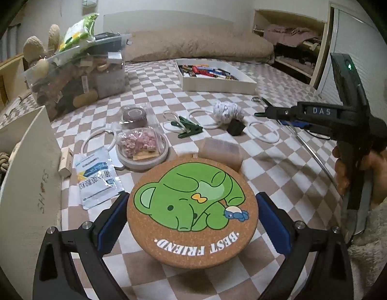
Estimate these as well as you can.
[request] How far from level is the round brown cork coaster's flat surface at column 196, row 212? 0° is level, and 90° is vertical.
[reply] 6 degrees
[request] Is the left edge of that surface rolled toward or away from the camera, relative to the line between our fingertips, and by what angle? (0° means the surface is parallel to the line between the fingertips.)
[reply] 1 degree toward
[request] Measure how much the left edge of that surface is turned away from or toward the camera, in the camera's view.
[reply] 3 degrees toward
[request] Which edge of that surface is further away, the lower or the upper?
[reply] upper
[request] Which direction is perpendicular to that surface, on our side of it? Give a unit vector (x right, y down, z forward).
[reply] x=0.04, y=-0.79, z=-0.61
